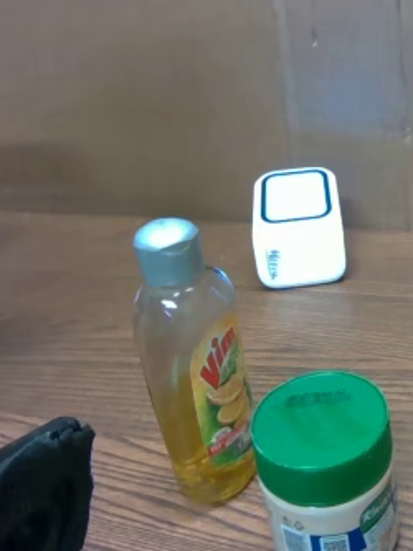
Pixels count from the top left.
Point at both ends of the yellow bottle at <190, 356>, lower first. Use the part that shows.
<220, 502> and <162, 218>
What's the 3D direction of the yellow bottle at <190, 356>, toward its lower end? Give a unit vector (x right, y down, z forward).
(0.17, 0.94, 0.29)
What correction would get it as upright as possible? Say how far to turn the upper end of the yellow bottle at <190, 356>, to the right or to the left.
turn it 3° left
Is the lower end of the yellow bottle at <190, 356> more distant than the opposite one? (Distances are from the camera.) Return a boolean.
true
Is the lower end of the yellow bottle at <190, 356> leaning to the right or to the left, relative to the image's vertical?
right
